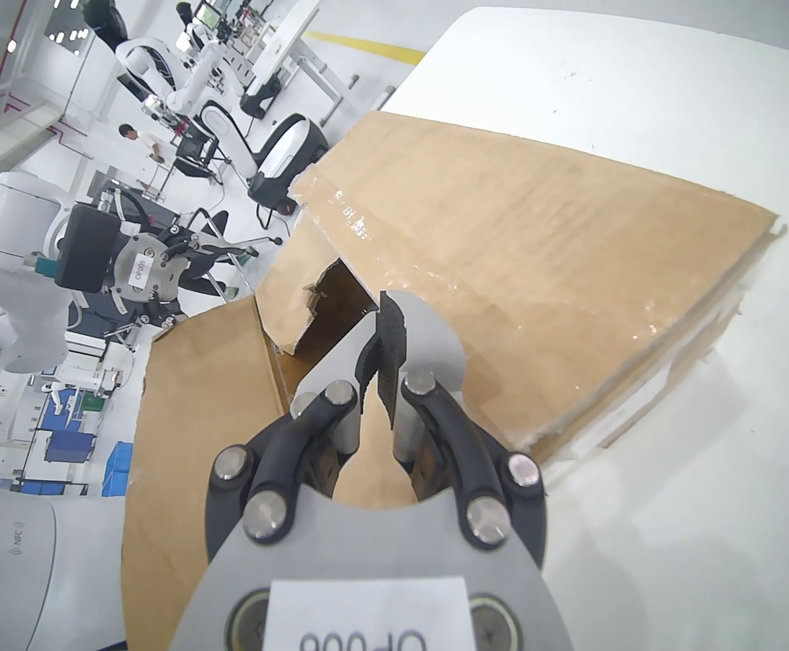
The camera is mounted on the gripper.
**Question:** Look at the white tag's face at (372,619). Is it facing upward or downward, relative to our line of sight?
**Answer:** up

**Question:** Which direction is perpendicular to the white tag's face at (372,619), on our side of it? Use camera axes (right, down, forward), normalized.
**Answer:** (0.03, -0.82, -0.57)

